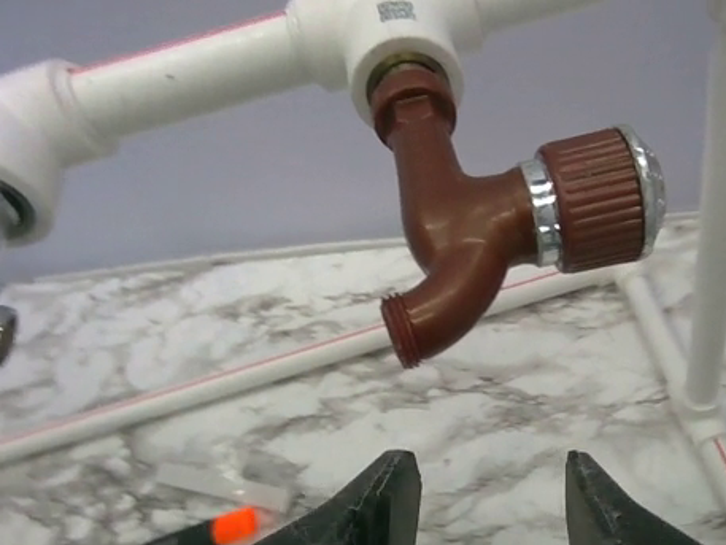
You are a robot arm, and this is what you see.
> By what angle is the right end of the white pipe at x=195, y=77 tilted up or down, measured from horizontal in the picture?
16° up
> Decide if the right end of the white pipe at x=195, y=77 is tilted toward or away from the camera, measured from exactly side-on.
toward
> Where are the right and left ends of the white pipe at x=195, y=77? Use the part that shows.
x=300, y=47 and x=81, y=110
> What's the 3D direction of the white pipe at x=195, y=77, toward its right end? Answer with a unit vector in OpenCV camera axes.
[0.94, -0.31, -0.11]
